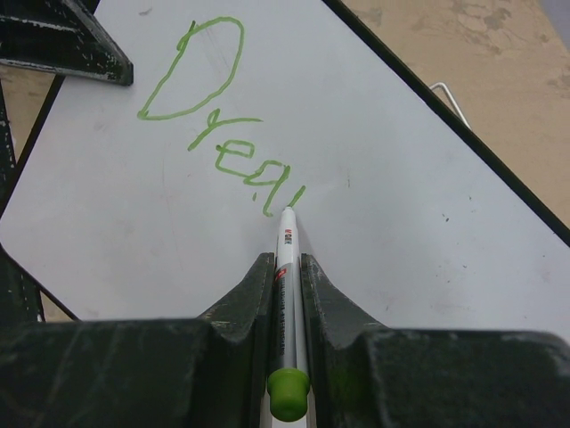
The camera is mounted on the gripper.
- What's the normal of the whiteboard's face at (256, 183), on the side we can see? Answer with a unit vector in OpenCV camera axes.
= [-0.27, 0.29, -0.92]
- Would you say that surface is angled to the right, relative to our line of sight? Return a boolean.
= False
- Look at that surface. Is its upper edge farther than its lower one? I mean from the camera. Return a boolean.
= False
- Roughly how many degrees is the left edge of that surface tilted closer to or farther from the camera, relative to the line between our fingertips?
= 14° farther
